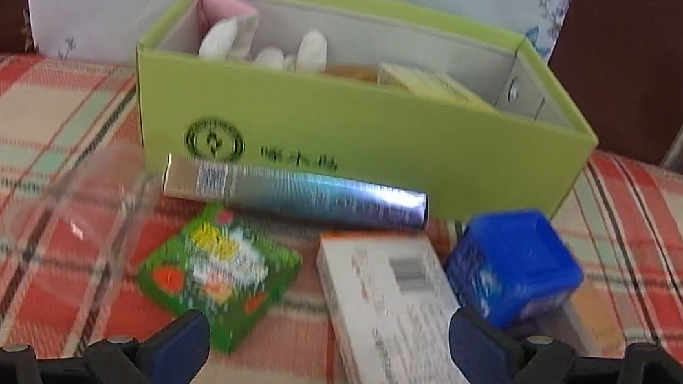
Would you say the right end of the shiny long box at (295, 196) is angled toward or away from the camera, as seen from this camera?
Away.
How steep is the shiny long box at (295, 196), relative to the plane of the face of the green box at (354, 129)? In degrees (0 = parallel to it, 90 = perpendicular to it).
4 degrees.
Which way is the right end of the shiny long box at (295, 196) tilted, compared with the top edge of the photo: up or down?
Down.
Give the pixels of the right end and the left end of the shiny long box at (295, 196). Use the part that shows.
(428, 219) and (162, 172)
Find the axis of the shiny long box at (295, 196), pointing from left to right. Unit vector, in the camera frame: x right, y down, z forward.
(0.96, 0.18, 0.23)
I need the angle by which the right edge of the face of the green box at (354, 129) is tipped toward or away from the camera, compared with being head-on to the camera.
0 degrees.
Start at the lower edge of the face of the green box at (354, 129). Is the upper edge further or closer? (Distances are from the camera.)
Closer.
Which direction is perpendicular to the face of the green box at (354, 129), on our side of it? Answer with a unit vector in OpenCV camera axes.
(-0.02, 0.68, -0.73)
